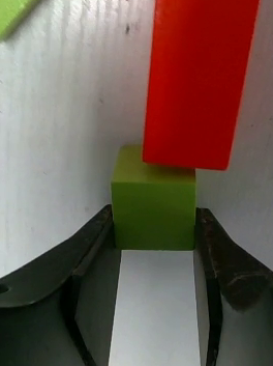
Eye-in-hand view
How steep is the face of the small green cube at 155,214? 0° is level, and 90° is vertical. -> 1 degree
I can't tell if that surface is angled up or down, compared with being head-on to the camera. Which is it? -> Down
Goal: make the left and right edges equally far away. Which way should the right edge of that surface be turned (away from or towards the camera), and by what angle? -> Turn it away from the camera by 5 degrees
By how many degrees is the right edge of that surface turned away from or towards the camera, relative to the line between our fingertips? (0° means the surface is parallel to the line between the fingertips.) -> Towards the camera by 1 degree
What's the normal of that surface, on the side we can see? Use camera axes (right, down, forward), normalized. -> x=-0.11, y=0.50, z=-0.86
